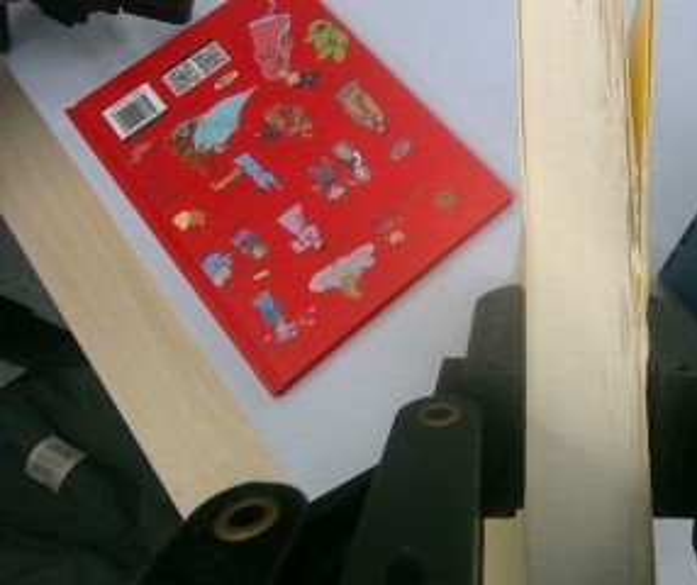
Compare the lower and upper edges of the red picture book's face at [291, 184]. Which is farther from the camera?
upper
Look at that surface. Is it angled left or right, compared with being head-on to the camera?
left
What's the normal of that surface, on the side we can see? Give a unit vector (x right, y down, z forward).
(-0.33, -0.27, -0.90)
